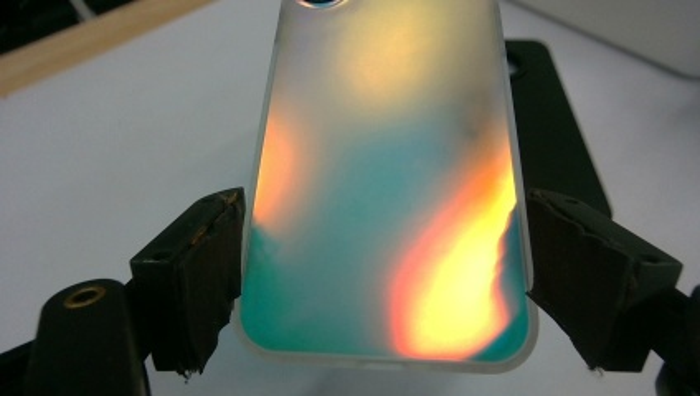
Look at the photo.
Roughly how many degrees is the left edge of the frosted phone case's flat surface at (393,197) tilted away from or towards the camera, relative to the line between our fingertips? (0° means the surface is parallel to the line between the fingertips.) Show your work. Normal (right, down, forward): [-0.08, -0.31, -0.95]
Line between the fingertips: [1.00, 0.00, 0.00]
Result: Away from the camera by 5°
